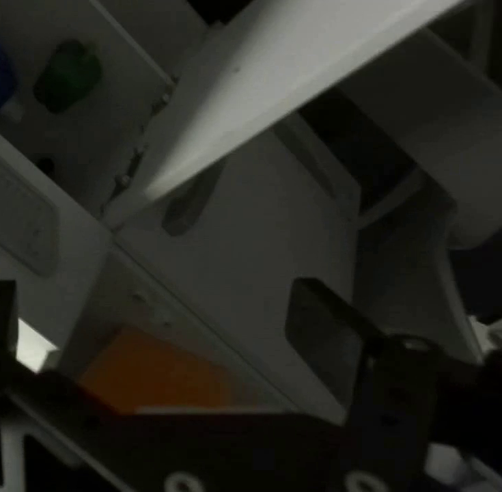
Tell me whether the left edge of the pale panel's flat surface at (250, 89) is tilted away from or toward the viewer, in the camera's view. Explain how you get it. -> Normal (right, down, forward): (-0.64, -0.58, -0.50)
Result: Away from the viewer
